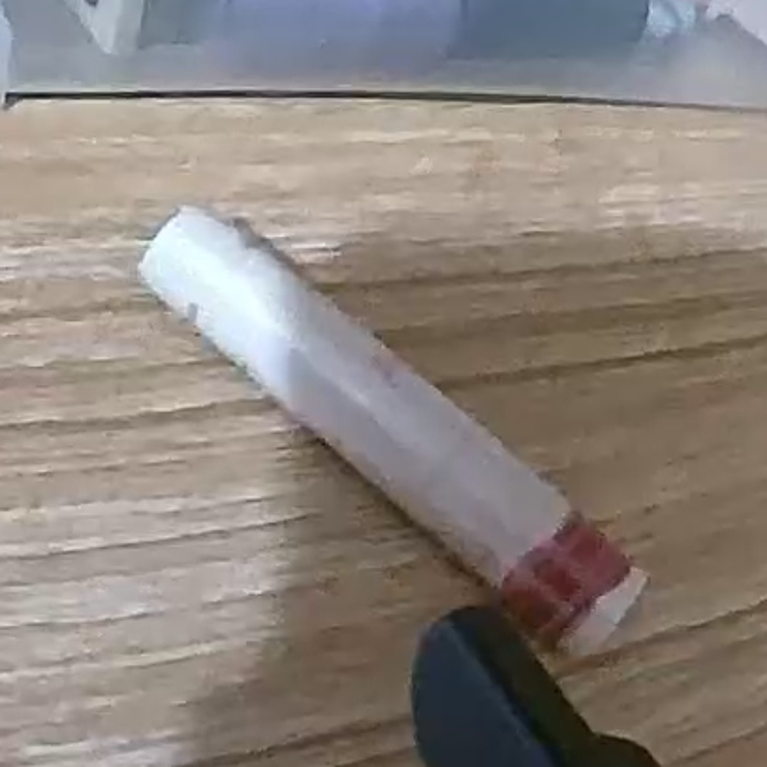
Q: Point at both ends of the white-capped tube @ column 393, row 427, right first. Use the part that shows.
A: column 620, row 626 and column 158, row 232
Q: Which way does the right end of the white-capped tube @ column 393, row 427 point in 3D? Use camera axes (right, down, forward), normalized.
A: (0.77, 0.63, -0.13)
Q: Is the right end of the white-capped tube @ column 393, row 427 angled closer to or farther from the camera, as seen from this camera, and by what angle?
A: closer to the camera by 6 degrees
